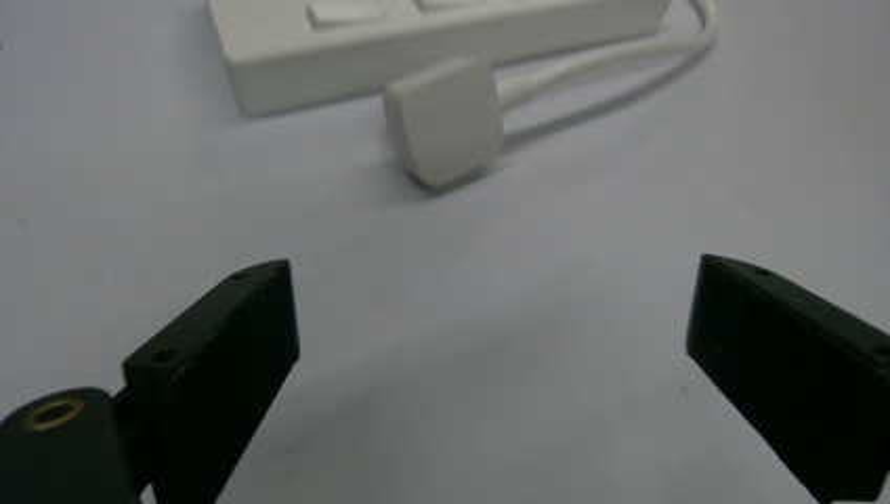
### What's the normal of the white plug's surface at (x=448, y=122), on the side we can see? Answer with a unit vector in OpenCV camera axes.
x=0.49, y=0.43, z=-0.76

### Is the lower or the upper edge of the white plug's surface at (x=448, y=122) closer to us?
The upper edge

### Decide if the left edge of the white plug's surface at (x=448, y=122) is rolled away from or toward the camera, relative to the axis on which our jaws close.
Toward the camera

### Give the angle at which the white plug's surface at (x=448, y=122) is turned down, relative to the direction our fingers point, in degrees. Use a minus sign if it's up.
12

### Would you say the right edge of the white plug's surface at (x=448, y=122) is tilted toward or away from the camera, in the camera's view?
Away from the camera

